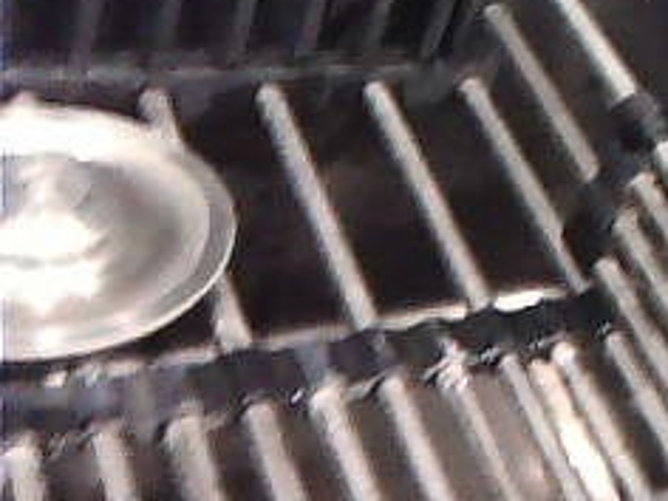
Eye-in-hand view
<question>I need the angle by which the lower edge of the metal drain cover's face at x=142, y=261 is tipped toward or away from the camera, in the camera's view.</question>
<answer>44° toward the camera</answer>
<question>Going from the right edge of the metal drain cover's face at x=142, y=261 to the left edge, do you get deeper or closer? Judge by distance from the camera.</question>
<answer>Closer</answer>
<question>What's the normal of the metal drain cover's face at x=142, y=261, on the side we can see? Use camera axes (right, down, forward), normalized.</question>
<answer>[0.20, -0.69, -0.70]</answer>
